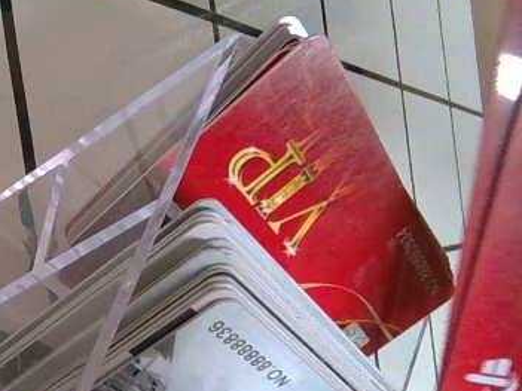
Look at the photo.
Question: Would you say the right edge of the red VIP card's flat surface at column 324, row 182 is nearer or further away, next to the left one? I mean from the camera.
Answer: Further away.

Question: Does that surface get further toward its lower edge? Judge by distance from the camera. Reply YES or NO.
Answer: YES

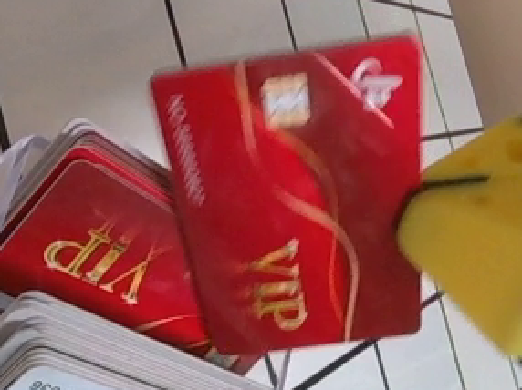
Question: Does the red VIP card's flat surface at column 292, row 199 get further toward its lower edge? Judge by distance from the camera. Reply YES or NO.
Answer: YES

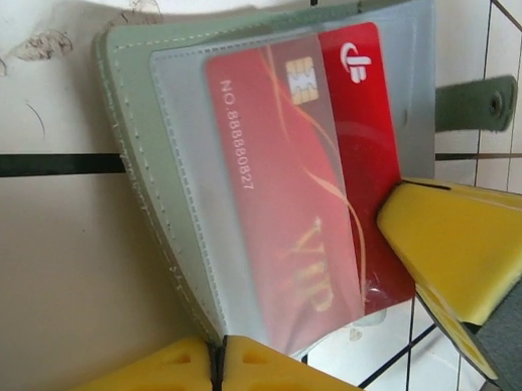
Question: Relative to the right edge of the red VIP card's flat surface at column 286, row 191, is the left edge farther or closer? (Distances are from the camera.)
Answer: Closer.

